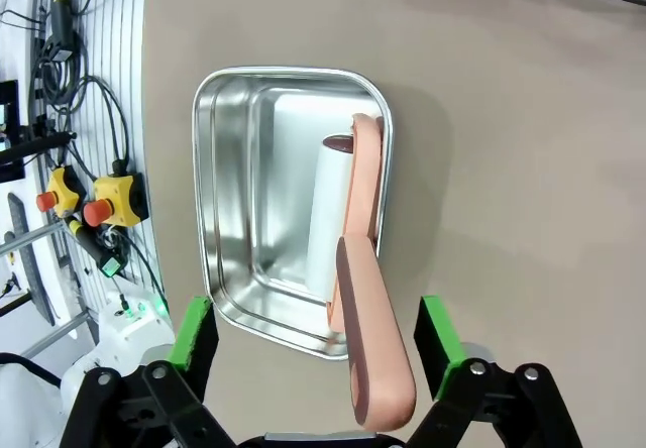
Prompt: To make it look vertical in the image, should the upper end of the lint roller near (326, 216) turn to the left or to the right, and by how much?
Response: turn it 7 deg to the left

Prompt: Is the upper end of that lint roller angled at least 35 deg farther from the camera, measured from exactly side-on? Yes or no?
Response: no

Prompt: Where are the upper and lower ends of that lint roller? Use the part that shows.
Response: (337, 133) and (316, 299)

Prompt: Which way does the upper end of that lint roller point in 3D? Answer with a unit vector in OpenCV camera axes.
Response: (0.11, -0.91, -0.39)

